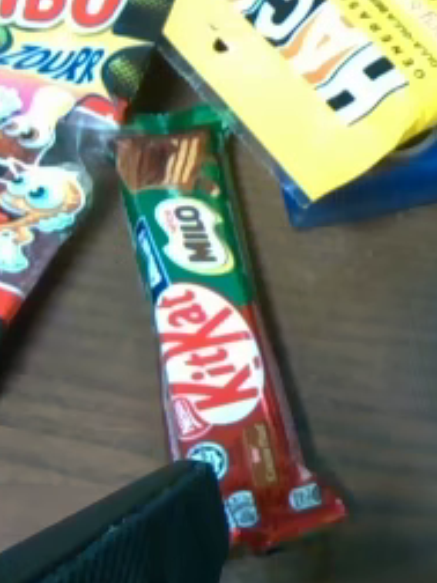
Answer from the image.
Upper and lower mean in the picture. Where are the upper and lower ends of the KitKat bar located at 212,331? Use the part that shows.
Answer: 161,113 and 265,550
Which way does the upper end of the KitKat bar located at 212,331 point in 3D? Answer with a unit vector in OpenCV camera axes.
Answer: (-0.20, -0.84, 0.51)
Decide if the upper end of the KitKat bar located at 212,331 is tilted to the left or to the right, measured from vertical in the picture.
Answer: to the left
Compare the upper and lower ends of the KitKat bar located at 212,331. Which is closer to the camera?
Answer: the lower end
